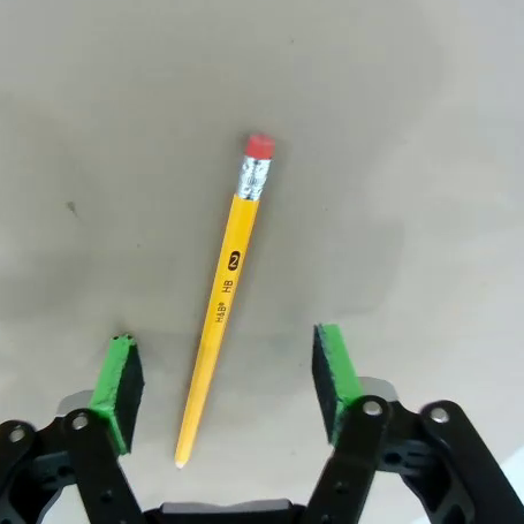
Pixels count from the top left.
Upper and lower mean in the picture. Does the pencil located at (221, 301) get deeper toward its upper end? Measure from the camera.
nope

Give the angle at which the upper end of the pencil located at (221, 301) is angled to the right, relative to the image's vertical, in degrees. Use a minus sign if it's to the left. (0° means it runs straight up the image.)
14

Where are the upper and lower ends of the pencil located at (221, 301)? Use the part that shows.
(261, 134) and (179, 467)

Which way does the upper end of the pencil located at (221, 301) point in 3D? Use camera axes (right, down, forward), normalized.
[0.24, -0.80, -0.55]

